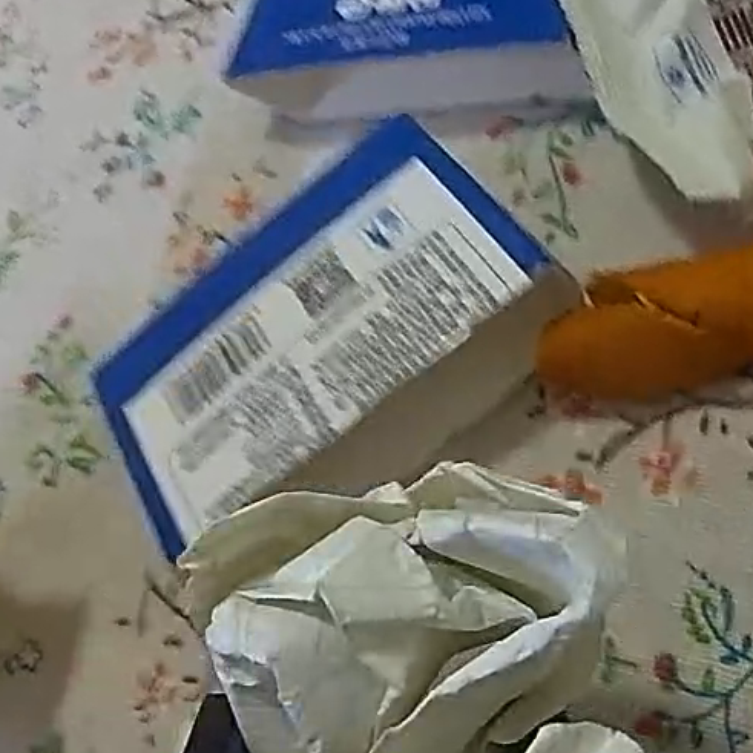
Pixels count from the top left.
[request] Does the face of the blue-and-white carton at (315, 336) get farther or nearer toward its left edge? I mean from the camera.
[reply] farther
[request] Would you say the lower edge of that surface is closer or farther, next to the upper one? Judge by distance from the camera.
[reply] closer
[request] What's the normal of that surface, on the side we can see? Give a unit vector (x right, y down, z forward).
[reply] [-0.44, -0.40, -0.80]
